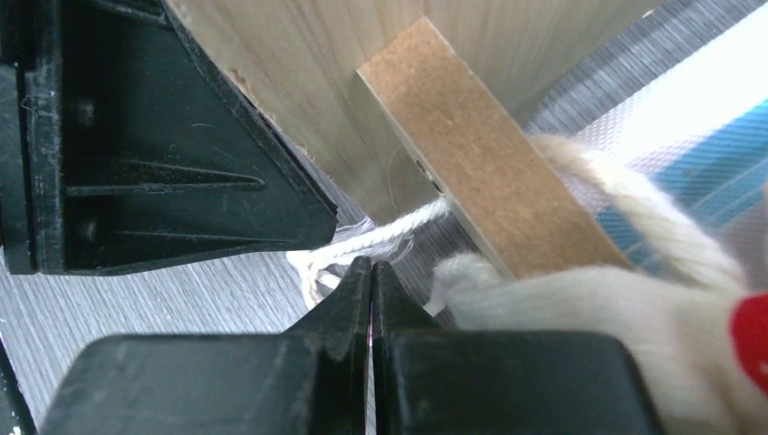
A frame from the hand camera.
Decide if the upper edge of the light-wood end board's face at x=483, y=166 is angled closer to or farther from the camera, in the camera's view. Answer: farther from the camera
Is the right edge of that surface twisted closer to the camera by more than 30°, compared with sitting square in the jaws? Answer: nope
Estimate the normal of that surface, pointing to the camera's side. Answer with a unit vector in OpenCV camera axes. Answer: [-0.23, -0.09, -0.97]
